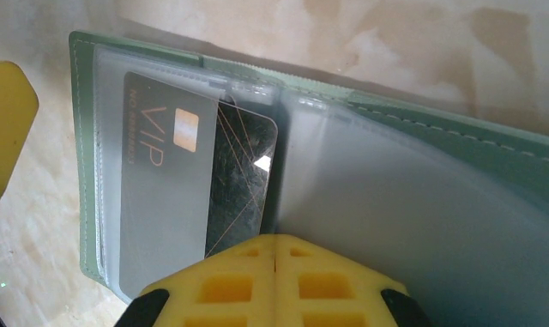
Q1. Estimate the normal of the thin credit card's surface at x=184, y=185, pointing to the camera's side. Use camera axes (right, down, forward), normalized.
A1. (-0.51, 0.26, -0.82)

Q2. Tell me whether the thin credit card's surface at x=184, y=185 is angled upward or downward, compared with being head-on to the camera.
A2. Downward.

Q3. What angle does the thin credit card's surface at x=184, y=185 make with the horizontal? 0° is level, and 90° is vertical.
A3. 2°.

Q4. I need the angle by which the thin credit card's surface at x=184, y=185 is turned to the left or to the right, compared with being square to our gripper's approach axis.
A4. To the left by 31°.

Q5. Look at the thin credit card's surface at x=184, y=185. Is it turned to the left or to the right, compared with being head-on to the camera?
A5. To the left.

